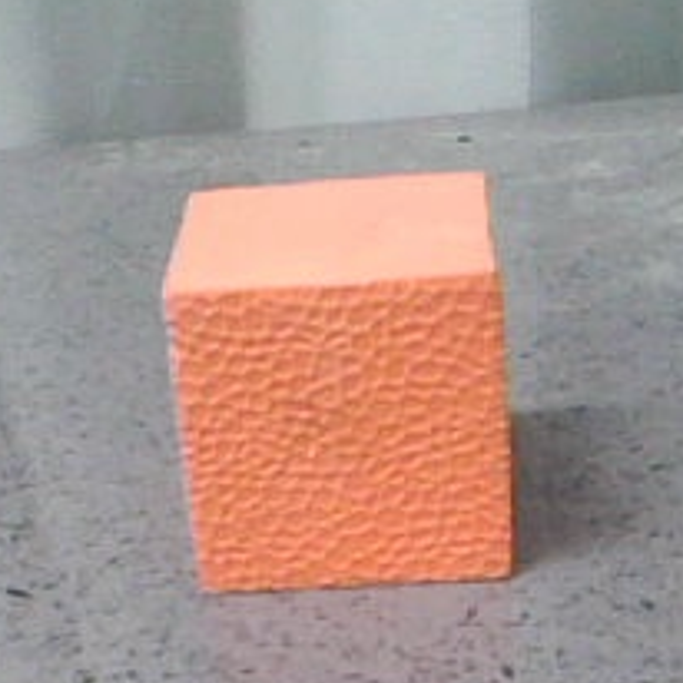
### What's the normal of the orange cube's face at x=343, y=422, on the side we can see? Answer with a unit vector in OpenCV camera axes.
(-0.02, 0.37, -0.93)

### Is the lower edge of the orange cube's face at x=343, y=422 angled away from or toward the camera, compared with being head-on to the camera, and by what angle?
Away by 24°

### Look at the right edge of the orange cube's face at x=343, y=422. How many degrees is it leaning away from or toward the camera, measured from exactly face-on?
Toward by 2°

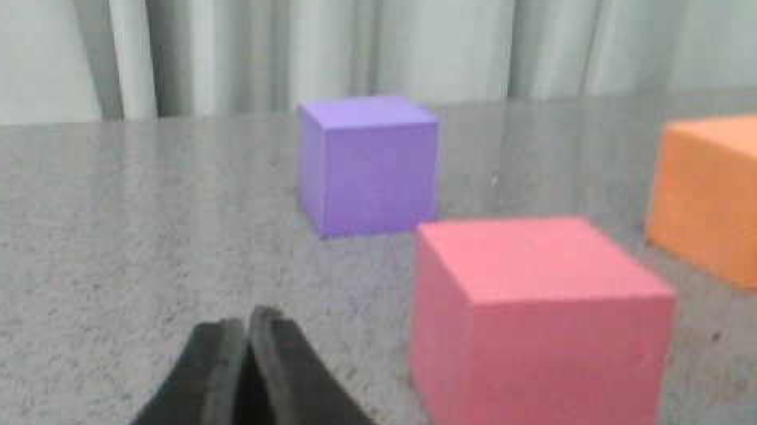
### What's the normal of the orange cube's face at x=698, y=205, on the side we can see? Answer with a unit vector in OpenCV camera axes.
(-0.92, 0.14, -0.36)

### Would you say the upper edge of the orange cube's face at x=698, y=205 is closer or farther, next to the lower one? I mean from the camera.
Closer

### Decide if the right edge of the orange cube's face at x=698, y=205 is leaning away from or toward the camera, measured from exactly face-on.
Toward

